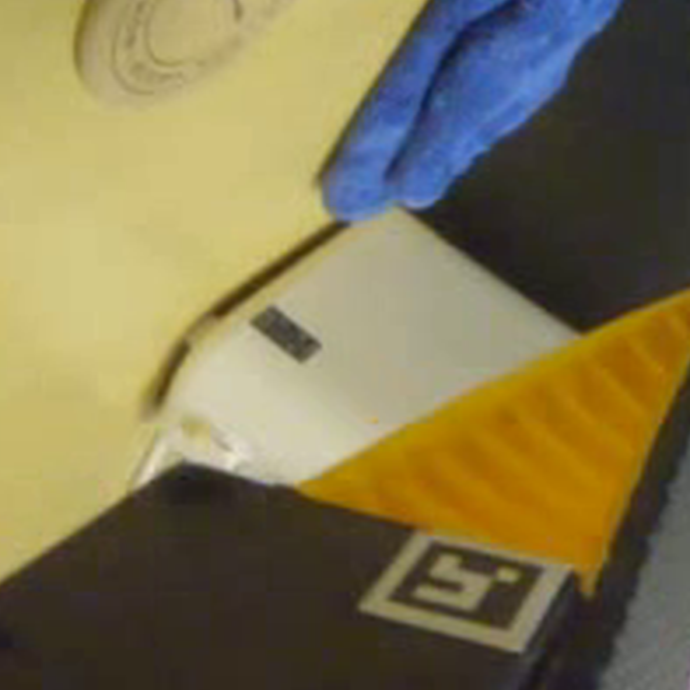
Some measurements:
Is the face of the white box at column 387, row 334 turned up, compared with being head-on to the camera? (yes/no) yes
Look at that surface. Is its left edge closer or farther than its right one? closer
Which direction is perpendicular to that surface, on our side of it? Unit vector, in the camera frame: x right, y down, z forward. (0.38, -0.58, -0.72)
